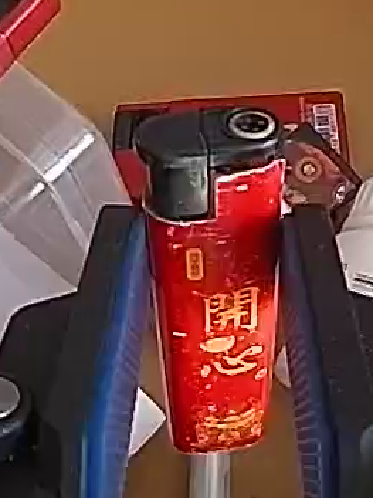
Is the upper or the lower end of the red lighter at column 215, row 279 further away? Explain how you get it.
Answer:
Ends: upper column 209, row 106; lower column 221, row 452
Axis, lower to upper (right, down, forward): [-0.04, -0.72, -0.69]
Result: The lower end.
